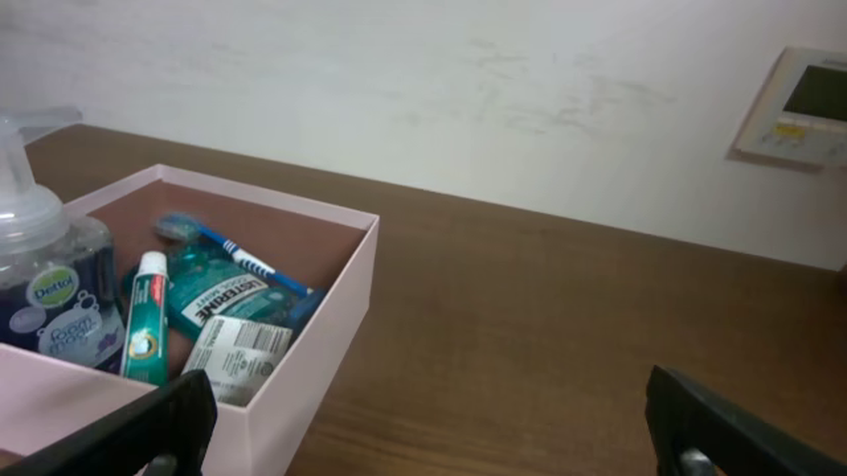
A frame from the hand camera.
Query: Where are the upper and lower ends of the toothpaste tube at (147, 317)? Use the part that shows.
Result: (154, 251) and (141, 387)
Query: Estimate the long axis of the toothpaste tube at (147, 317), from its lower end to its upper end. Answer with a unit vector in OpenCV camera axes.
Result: (-0.28, -0.77, 0.57)
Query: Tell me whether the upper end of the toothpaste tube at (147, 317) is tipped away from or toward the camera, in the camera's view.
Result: away from the camera
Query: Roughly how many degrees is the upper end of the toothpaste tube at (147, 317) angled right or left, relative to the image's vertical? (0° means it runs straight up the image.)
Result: right by 6 deg
